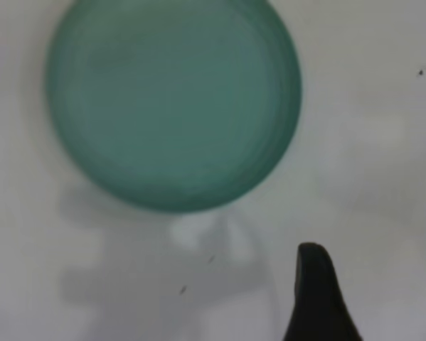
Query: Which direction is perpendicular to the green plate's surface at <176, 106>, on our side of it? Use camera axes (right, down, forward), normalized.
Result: x=0.15, y=-0.09, z=-0.99
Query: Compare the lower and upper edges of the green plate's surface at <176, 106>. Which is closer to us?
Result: Lower.
